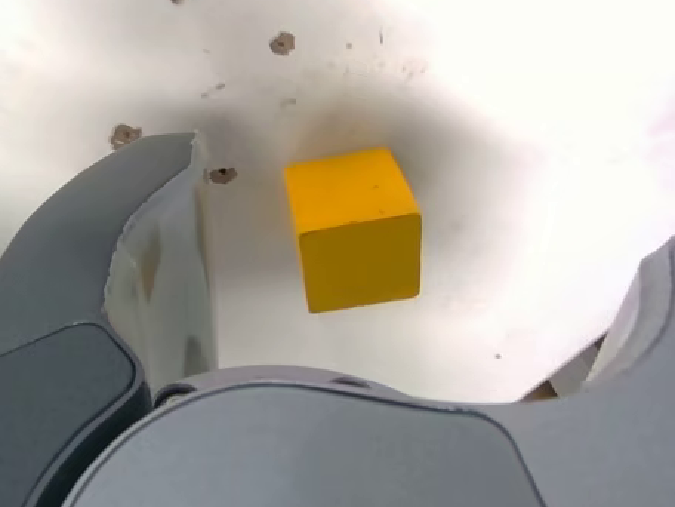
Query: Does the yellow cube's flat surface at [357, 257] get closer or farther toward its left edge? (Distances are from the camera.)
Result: closer
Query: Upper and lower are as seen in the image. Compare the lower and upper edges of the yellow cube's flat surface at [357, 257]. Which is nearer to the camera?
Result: the upper edge
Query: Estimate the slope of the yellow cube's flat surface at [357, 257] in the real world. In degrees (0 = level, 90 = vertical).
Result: 5°
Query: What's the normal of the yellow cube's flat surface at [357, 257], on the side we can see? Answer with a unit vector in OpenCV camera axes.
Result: x=0.18, y=0.59, z=-0.78
